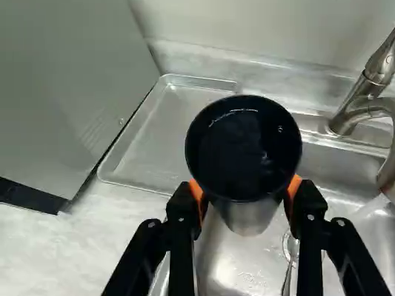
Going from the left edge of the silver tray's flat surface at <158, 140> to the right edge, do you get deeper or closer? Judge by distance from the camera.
closer

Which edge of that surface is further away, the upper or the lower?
upper

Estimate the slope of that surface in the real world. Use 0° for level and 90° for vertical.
1°

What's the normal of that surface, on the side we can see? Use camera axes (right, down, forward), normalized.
(-0.19, -0.51, -0.84)

